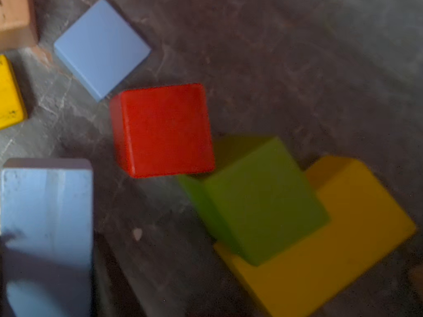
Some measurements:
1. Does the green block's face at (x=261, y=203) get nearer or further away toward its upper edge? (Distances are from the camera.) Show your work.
Normal (right, down, forward): (0.44, 0.09, -0.89)
Result: Nearer.
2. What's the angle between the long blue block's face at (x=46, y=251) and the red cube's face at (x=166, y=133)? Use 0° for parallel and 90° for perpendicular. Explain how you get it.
Normal (right, down, forward): (0.48, 0.10, -0.87)
Other normal: (0.42, 0.05, -0.90)
Result: 5°.
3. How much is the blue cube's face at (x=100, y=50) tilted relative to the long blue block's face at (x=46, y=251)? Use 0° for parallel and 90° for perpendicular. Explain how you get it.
Normal (right, down, forward): (0.43, 0.08, -0.90)
Other normal: (0.48, 0.10, -0.87)
Result: 3°.
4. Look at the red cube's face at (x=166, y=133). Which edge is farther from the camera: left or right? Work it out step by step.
Normal (right, down, forward): (0.42, 0.05, -0.90)
Result: The right edge.
